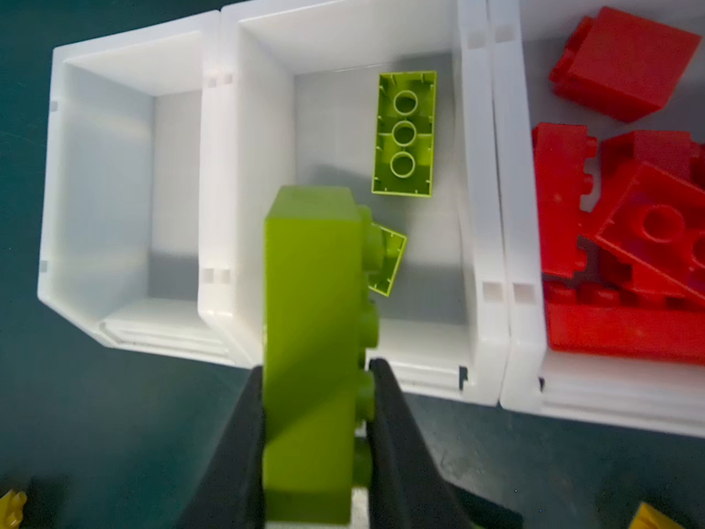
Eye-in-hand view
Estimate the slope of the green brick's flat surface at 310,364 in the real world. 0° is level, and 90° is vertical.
20°.

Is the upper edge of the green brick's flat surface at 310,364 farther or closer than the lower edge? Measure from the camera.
Closer.

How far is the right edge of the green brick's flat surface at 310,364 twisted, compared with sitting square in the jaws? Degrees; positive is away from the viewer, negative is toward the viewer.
-3

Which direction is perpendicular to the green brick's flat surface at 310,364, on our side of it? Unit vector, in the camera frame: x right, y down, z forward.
x=0.09, y=0.27, z=-0.96

